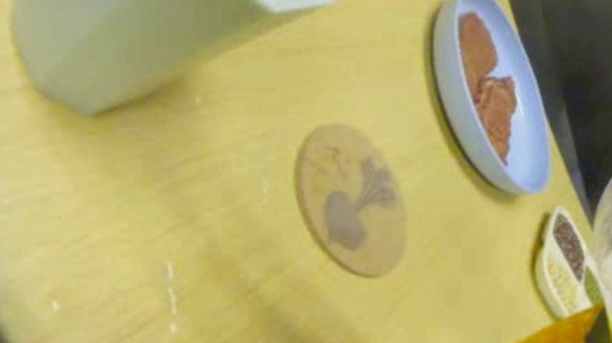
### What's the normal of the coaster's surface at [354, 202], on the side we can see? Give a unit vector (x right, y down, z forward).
[0.66, -0.30, -0.69]

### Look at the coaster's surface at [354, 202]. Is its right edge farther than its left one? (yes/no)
yes

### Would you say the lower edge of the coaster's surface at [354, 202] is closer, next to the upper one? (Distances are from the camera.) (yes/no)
yes

